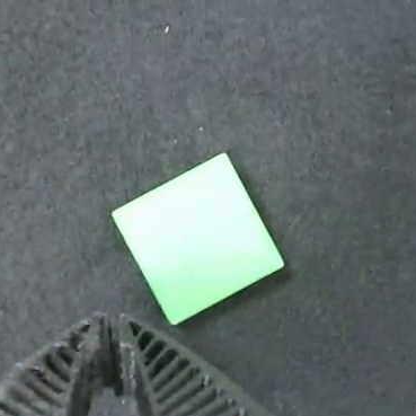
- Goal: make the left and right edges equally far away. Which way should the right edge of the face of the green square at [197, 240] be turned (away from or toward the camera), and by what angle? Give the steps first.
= Normal (right, down, forward): (0.13, -0.12, -0.98)
Result: turn it toward the camera by 7 degrees
